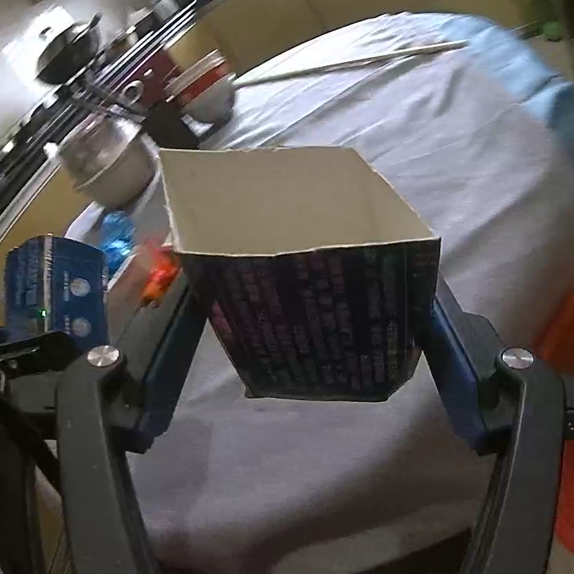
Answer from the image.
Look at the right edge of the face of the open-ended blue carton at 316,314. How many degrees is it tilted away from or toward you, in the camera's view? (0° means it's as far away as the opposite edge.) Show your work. Normal (right, down, forward): [-0.09, 0.72, -0.69]
Result: 3 degrees toward me.
